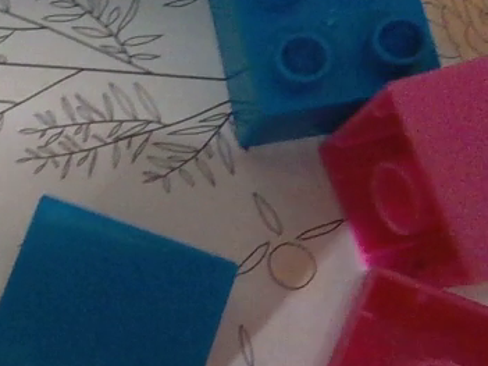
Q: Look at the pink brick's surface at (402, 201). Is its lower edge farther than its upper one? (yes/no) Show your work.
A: Normal (right, down, forward): [-0.89, 0.31, -0.32]
Result: Yes
